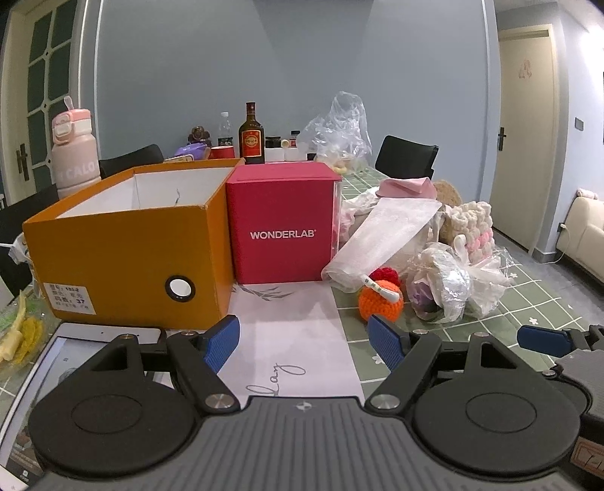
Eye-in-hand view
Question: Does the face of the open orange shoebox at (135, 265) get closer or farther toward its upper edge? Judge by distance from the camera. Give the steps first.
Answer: Normal (right, down, forward): [0.13, 0.44, -0.89]
Result: closer

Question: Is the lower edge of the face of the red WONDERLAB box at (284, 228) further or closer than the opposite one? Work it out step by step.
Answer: Normal (right, down, forward): [0.11, 0.44, -0.89]
Result: further

